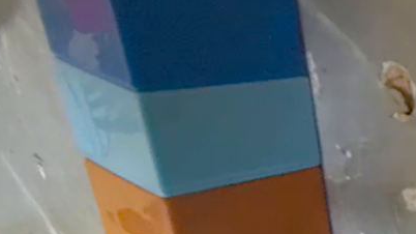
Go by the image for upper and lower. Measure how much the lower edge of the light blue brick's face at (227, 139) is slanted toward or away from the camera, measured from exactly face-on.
14° away
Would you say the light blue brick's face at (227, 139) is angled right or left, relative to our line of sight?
right
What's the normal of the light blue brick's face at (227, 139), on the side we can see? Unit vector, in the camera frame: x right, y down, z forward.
x=0.16, y=0.22, z=-0.96
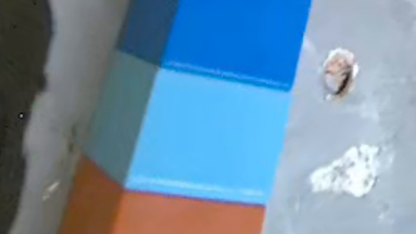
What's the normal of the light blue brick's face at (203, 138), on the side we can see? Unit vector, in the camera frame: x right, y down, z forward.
x=0.36, y=0.14, z=-0.92
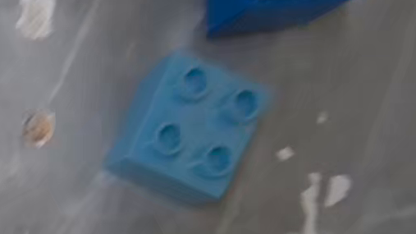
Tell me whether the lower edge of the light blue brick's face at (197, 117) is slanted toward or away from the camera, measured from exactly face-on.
toward
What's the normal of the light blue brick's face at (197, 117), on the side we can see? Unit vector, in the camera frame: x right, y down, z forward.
x=0.54, y=-0.19, z=-0.82
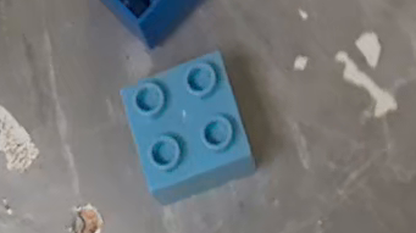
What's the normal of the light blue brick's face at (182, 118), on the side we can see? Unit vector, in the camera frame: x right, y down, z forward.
x=-0.09, y=-0.25, z=-0.96
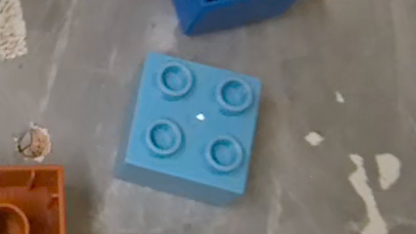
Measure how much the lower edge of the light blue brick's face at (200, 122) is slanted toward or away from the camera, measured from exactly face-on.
17° toward
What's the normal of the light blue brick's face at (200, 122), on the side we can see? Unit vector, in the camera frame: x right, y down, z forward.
x=0.29, y=-0.28, z=-0.91
